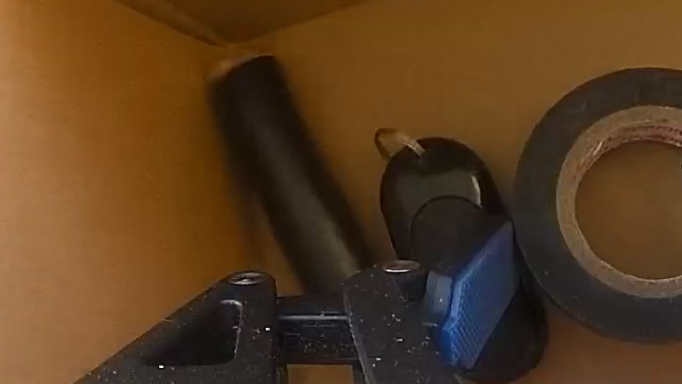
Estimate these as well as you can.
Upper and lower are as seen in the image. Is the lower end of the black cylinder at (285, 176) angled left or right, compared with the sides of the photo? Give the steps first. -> Ends: lower (345, 286); upper (233, 62)
Result: right
